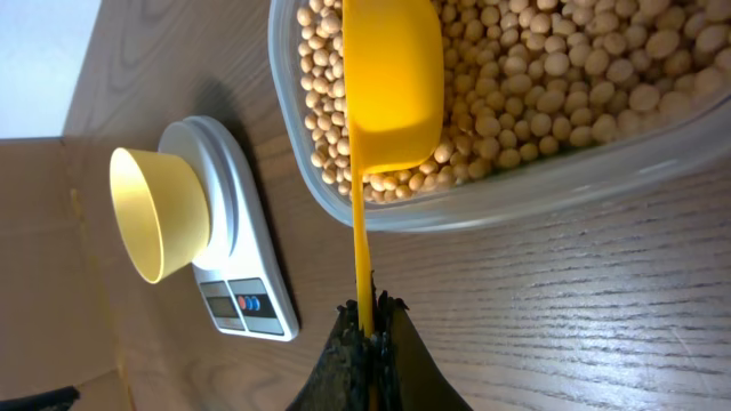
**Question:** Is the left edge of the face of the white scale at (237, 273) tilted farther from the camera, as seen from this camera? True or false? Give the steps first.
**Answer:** Normal (right, down, forward): (-0.63, 0.31, -0.72)
Result: True

